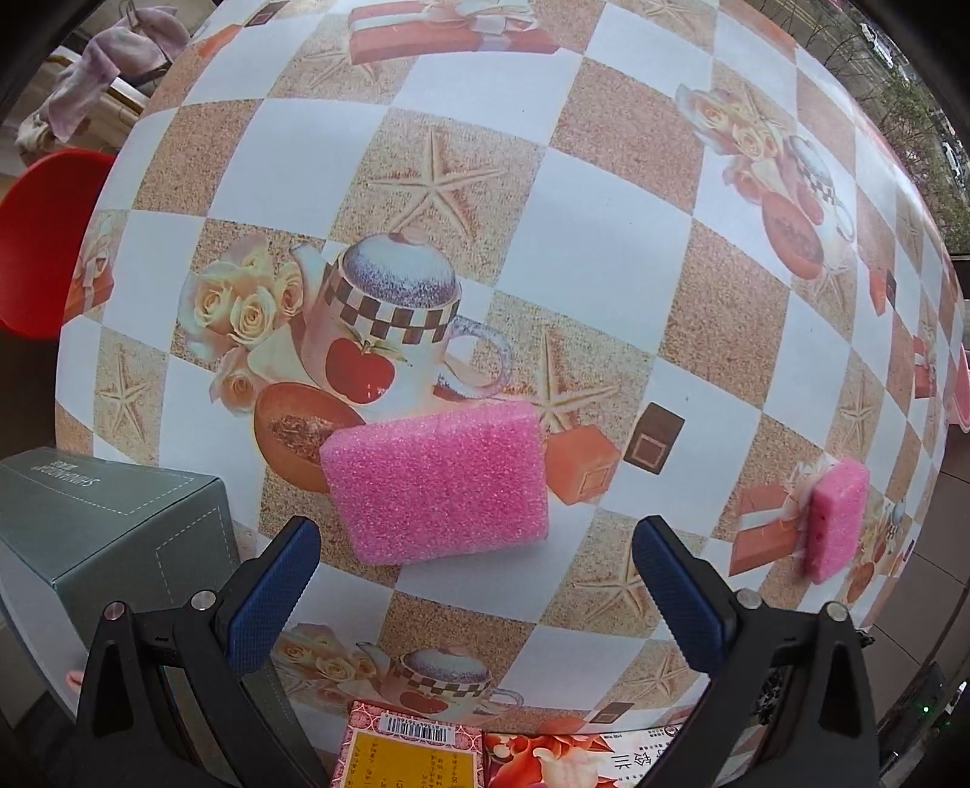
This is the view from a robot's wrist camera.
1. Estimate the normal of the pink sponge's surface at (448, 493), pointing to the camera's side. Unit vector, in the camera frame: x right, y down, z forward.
[0.07, 0.17, -0.98]
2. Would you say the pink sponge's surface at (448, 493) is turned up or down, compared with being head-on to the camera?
Down
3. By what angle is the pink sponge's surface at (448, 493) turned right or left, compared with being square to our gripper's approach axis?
Right by 2 deg
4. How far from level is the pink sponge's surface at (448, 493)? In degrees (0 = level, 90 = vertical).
4 deg
